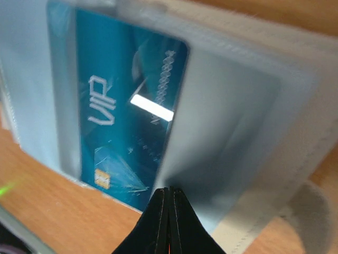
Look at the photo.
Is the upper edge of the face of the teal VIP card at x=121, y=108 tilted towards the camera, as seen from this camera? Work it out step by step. Normal (right, down, forward): [-0.37, 0.45, -0.81]
Result: Yes.
